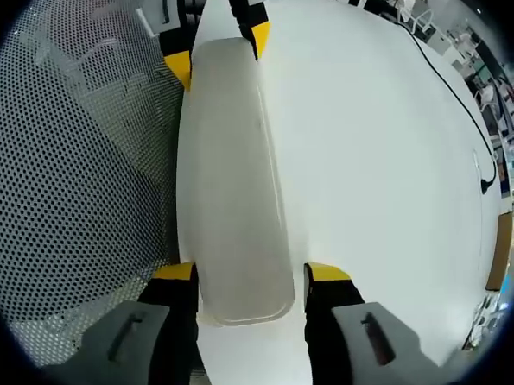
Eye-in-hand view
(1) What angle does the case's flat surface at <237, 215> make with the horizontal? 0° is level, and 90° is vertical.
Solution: 1°
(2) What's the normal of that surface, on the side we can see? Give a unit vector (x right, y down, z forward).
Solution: [0.04, -0.16, -0.99]
